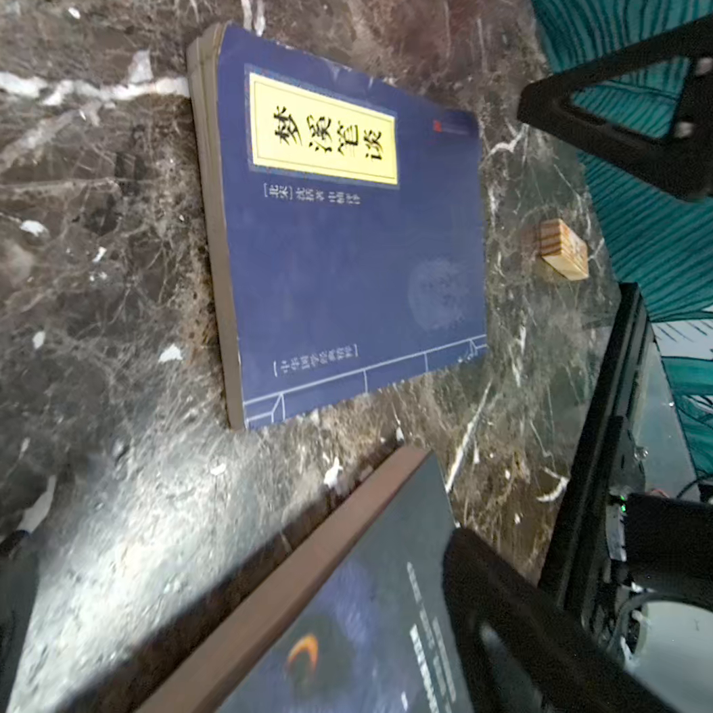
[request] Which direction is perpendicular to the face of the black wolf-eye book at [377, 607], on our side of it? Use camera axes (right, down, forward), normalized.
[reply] (0.81, -0.03, -0.59)
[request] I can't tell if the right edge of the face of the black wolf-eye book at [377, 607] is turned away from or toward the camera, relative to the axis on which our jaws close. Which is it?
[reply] Away from the camera
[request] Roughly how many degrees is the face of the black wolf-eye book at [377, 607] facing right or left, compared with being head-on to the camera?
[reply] Right by 57°
